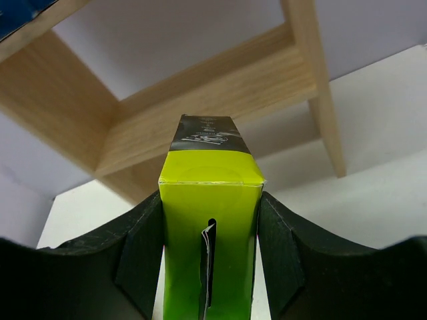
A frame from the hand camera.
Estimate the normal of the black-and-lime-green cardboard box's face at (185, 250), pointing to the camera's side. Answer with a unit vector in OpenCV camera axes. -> x=-0.01, y=0.24, z=-0.97
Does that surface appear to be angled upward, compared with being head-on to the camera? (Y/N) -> N
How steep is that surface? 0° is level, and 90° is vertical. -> 58 degrees
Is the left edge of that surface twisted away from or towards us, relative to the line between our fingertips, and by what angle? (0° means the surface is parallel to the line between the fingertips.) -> 1 degree away
